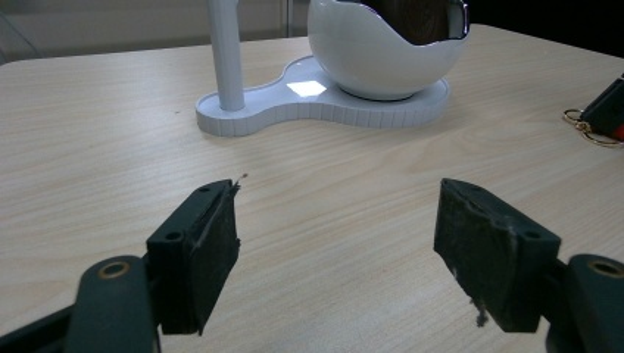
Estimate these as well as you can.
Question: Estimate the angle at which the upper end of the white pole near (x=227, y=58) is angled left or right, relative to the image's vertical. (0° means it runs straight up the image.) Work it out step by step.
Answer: Ends: upper (x=221, y=0); lower (x=232, y=111)
Result: 6° left.

